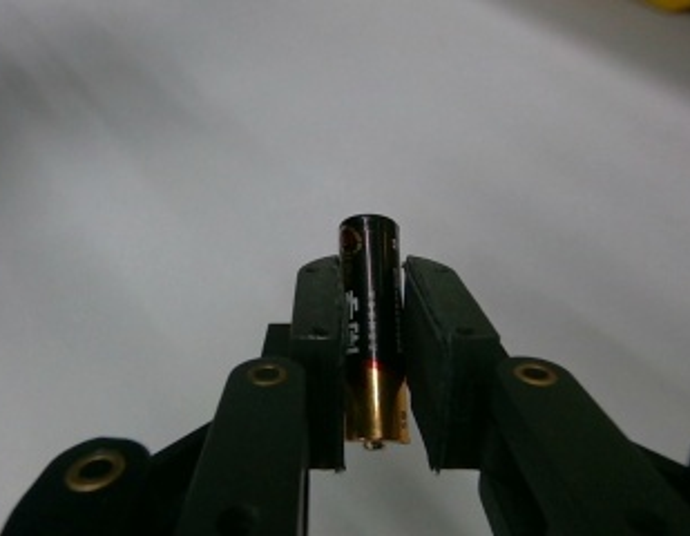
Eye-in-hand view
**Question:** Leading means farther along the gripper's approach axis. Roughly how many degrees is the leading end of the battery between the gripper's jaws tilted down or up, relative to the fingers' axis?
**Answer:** Up by 49°

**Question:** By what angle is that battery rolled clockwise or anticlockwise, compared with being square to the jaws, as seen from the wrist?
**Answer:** Anticlockwise by 2°

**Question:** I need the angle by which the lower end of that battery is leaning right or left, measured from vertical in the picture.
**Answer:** Right by 3°

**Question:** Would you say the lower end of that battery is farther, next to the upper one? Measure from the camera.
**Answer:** No

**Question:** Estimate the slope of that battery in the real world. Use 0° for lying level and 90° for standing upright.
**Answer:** 6°

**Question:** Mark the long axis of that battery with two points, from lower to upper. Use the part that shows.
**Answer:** (379, 447) and (367, 214)

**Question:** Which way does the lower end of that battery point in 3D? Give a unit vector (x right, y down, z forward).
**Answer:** (0.03, 0.92, -0.39)

